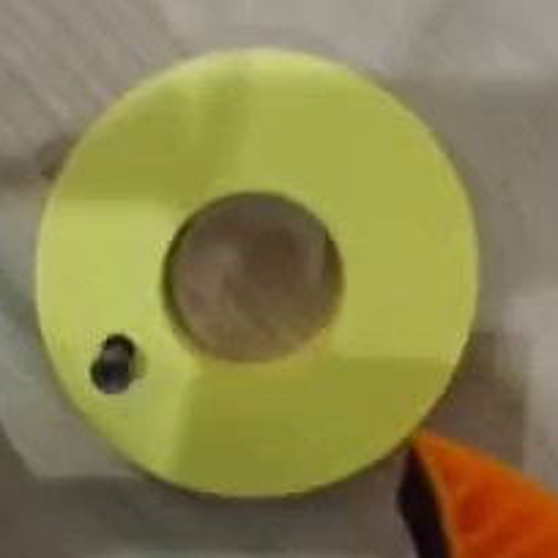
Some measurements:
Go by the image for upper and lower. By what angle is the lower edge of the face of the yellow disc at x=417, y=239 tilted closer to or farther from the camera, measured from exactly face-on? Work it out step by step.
Normal (right, down, forward): (0.04, 0.08, -1.00)
Result: 3 degrees farther
